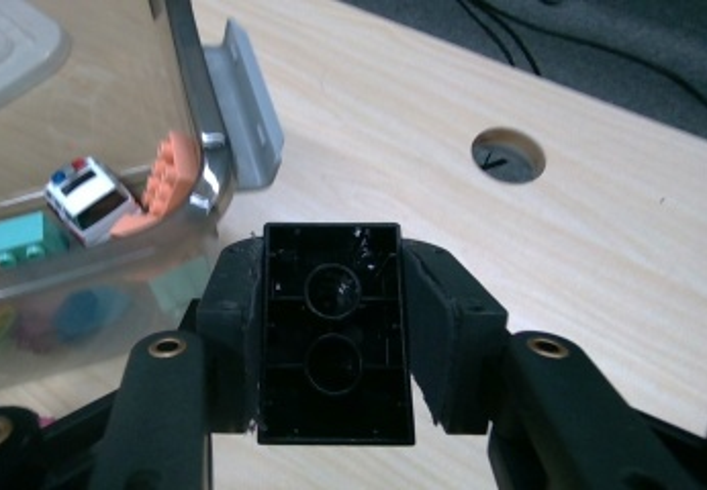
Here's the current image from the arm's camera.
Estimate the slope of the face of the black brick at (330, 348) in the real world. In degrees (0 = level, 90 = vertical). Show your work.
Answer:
Normal (right, down, forward): (0.08, -0.40, -0.91)
Up: (0.09, -0.47, -0.88)
Result: 5°
